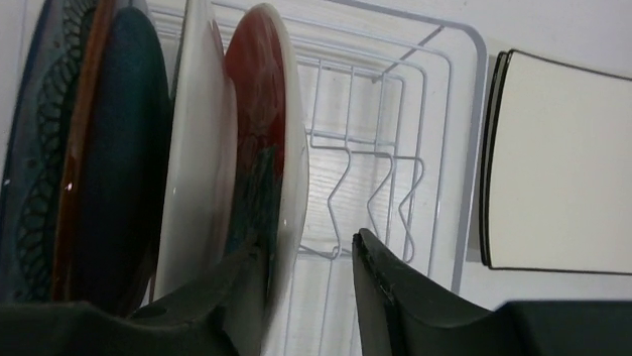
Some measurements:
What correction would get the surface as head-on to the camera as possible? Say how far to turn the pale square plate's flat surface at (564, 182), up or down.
turn it up by 5 degrees
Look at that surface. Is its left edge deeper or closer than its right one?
closer
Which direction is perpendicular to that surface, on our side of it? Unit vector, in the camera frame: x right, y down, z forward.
x=0.27, y=0.05, z=-0.96
